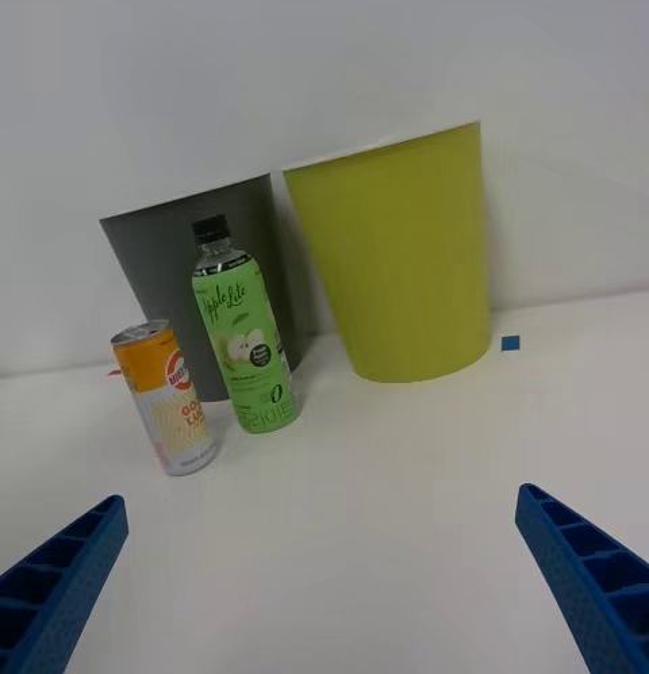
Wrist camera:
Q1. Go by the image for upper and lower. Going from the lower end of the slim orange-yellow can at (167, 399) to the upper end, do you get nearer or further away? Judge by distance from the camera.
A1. nearer

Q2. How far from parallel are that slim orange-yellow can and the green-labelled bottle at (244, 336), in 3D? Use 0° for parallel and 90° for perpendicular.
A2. 2 degrees

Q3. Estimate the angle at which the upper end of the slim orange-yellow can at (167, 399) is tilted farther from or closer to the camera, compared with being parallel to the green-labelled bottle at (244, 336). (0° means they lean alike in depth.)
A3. 0 degrees

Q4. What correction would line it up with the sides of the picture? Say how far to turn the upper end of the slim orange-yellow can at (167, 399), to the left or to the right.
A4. turn it 22 degrees to the right

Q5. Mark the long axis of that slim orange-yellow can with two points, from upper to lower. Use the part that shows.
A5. (137, 326) and (196, 471)

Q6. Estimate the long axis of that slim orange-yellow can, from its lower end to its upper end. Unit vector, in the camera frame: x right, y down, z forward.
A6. [-0.25, -0.91, -0.32]

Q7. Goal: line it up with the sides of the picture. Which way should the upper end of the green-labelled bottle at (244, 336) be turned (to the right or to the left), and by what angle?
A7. turn it 16 degrees to the right

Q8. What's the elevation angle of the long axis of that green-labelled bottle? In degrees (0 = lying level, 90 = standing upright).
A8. 88 degrees

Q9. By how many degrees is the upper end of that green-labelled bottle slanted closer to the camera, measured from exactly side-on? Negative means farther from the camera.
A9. 17

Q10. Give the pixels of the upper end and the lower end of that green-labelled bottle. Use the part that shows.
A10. (216, 239) and (272, 431)

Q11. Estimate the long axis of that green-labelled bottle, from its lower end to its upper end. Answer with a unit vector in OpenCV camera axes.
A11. [-0.22, -0.92, -0.31]

